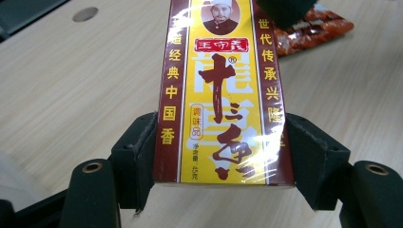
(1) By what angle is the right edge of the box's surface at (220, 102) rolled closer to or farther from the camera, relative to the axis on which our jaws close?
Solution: 1 degree closer to the camera
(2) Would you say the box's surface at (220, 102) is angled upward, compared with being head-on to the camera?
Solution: Yes
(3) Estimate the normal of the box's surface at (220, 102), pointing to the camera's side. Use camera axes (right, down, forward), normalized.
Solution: x=-0.02, y=-0.37, z=-0.93
